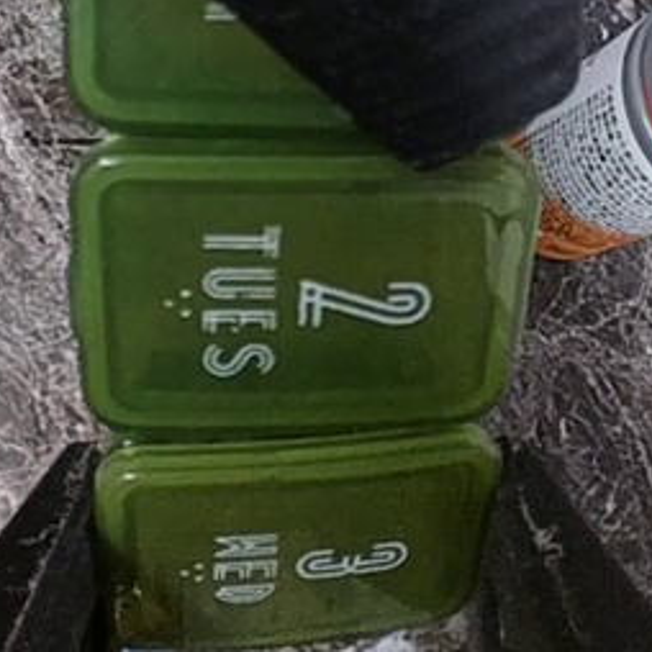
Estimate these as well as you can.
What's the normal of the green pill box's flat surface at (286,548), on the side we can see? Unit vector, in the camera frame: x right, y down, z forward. (0.21, 0.47, -0.86)
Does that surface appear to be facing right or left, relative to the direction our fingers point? Right
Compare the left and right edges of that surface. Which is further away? Right
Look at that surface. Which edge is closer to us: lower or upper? Upper
